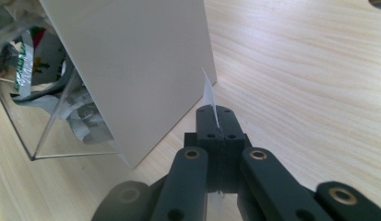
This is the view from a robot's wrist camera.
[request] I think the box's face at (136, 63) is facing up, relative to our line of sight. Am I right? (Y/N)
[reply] N
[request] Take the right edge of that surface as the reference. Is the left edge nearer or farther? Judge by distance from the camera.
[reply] Nearer
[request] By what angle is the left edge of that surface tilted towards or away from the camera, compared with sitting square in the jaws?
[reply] 48° towards the camera
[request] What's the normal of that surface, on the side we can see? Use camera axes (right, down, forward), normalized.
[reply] (0.73, 0.44, -0.51)
